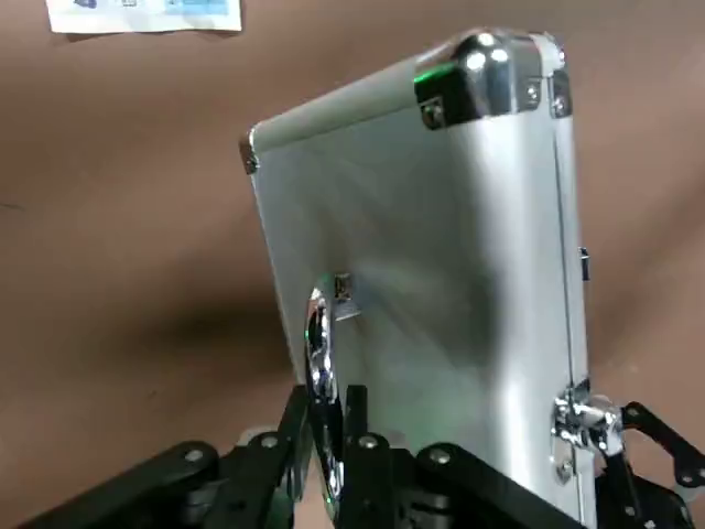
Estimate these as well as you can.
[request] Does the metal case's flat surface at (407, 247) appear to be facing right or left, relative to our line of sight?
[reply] left
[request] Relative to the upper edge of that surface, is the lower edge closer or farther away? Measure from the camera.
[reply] farther away
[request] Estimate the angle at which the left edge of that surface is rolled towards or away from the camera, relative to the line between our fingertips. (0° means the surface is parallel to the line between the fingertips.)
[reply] away by 46 degrees
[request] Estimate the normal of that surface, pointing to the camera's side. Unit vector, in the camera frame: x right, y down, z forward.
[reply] x=-0.73, y=0.25, z=-0.64
